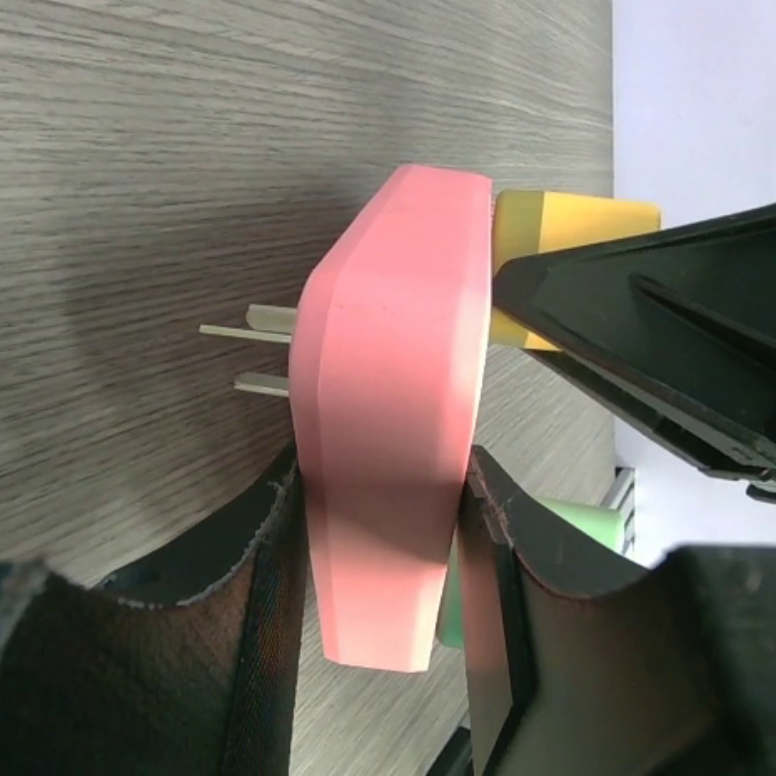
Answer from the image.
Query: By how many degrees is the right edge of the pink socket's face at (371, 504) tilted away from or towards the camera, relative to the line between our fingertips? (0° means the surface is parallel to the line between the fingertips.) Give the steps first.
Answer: Normal (right, down, forward): [-0.11, 0.68, -0.72]
Line between the fingertips: [1.00, 0.00, -0.01]
Result: Towards by 6°
